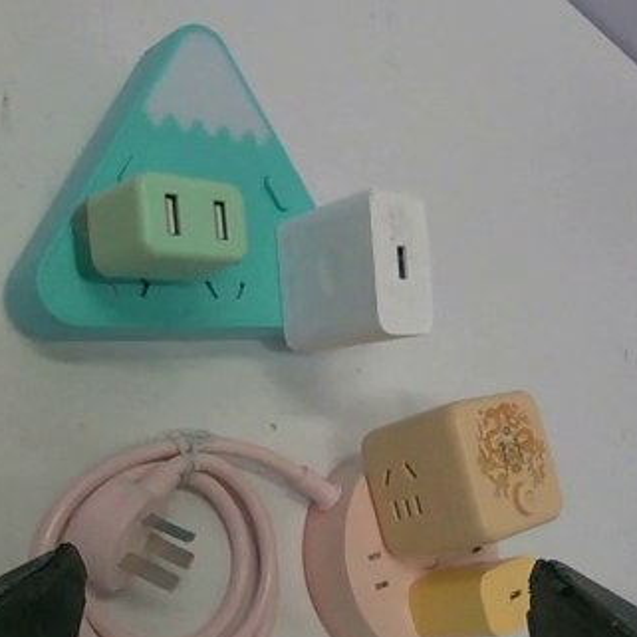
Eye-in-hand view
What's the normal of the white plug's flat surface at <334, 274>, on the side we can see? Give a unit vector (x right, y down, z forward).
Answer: [-0.74, -0.01, -0.67]
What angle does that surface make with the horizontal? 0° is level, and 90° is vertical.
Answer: 89 deg
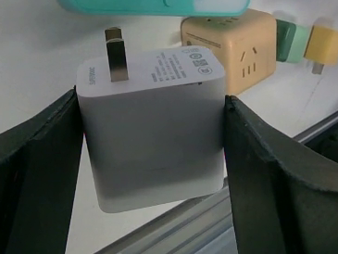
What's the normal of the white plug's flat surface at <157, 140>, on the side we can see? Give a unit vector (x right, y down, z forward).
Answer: [0.17, 0.57, -0.81]
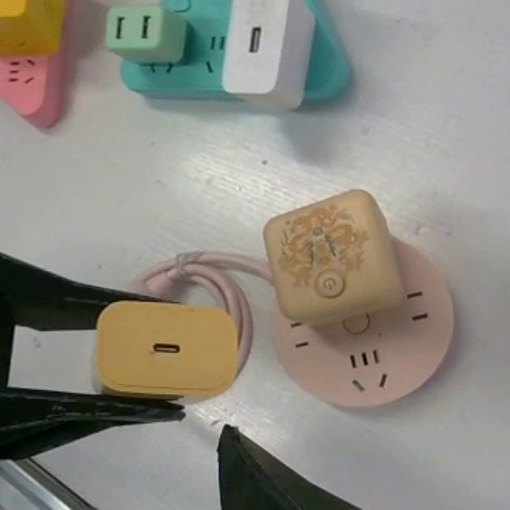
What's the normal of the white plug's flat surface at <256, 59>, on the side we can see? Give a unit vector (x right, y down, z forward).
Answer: [-0.31, 0.02, -0.95]
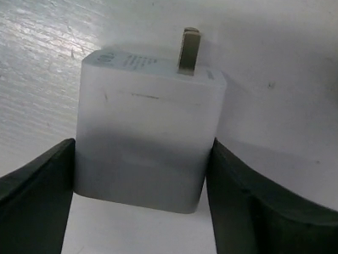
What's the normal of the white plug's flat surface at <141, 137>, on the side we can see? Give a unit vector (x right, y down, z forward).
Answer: [-0.02, 0.34, -0.94]
